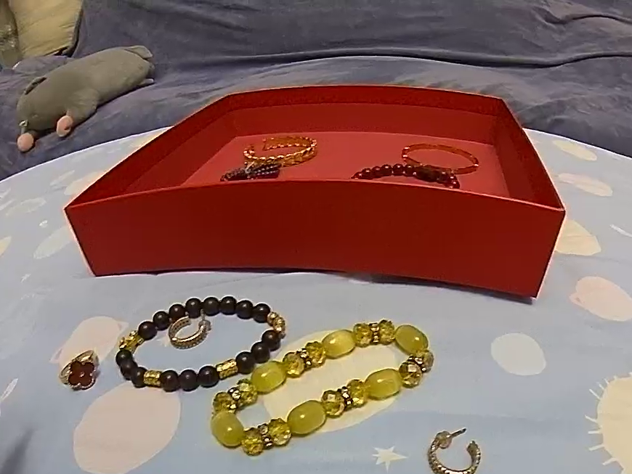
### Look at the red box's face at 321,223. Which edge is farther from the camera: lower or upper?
lower

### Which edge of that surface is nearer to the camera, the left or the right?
right

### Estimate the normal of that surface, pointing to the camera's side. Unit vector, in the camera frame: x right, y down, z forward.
[-0.22, 0.52, -0.83]

